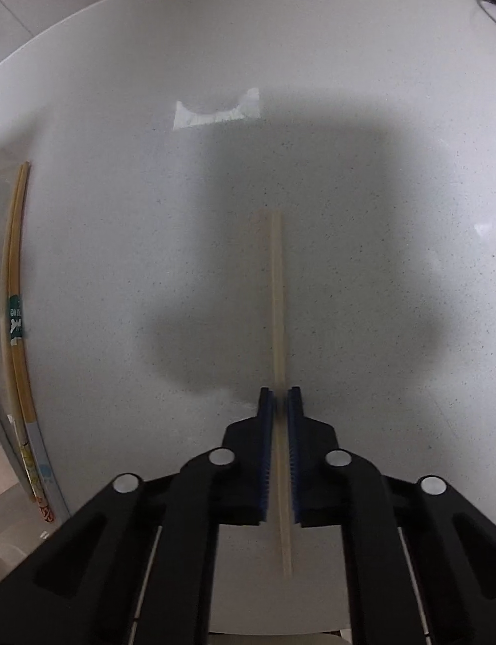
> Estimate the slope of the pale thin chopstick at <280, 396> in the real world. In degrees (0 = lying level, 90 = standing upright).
0 deg
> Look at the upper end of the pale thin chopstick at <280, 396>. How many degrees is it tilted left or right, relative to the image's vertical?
left by 2 deg
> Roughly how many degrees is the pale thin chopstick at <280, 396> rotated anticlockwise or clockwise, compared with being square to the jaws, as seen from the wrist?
anticlockwise by 2 deg
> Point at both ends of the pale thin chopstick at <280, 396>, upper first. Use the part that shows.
<275, 210> and <286, 578>
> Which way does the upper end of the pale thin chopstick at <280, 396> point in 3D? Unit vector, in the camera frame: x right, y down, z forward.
(-0.03, -1.00, -0.03)
